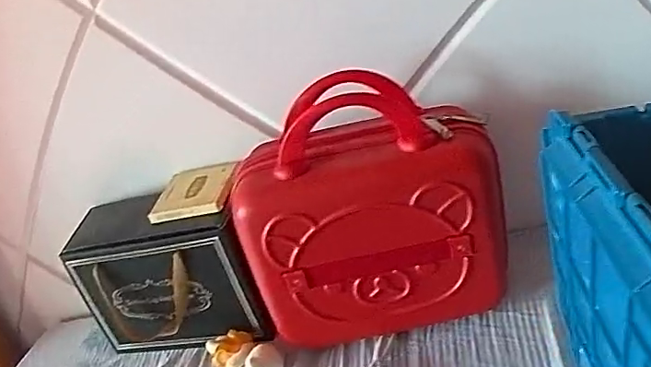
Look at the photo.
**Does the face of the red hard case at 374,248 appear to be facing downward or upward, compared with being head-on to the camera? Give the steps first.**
Normal (right, down, forward): (-0.05, 0.46, -0.89)
Result: downward

